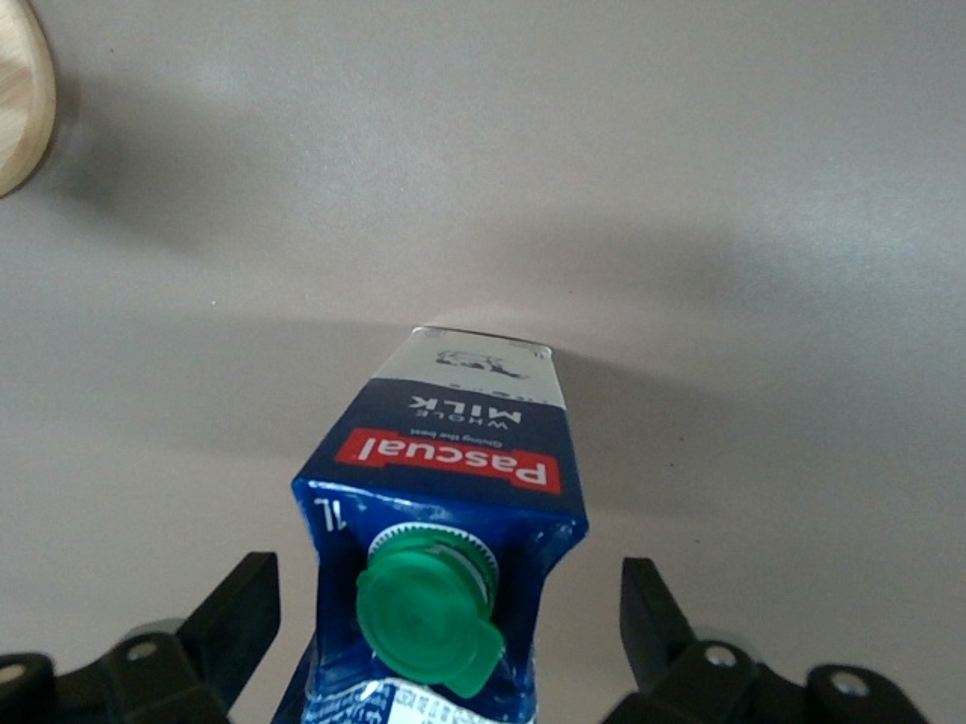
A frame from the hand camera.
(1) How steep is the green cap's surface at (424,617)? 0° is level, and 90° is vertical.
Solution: 8 deg
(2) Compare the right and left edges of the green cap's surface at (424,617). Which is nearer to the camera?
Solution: right
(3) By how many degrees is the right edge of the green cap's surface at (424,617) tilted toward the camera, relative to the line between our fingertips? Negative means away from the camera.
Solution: 7
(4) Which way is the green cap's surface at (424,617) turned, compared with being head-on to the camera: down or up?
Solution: down
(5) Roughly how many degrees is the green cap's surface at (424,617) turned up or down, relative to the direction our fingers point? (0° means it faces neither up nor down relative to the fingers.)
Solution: down by 4 deg
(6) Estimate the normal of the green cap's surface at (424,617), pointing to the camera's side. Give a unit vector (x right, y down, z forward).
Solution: [-0.14, 0.15, -0.98]
